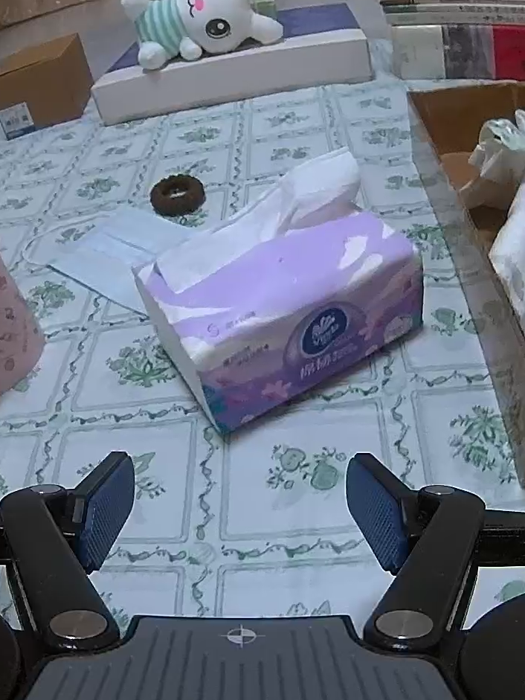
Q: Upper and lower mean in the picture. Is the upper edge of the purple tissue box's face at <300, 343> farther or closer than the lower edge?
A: closer
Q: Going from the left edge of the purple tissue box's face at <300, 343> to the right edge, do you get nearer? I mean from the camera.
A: no
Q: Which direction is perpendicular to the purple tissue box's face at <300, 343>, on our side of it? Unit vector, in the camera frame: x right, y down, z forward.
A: x=0.45, y=0.50, z=-0.74
